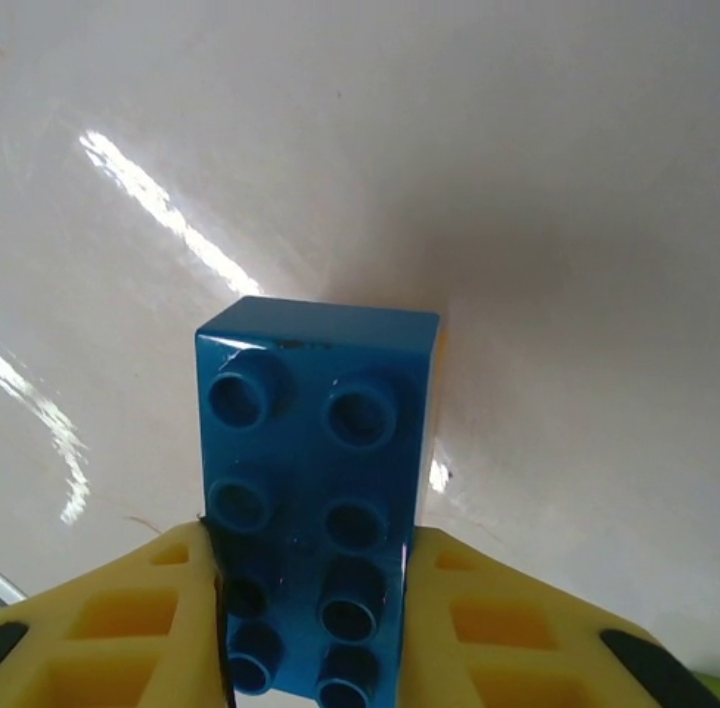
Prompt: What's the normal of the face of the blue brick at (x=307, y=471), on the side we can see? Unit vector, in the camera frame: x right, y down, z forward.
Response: (-0.14, 0.29, -0.95)

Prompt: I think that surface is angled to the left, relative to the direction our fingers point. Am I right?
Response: yes

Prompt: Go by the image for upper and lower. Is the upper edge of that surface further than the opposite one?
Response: no

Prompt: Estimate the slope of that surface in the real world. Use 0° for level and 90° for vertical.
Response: 6°

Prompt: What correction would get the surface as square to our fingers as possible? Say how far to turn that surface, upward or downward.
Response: turn it downward by 9°

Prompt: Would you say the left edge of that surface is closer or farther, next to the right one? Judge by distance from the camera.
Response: farther

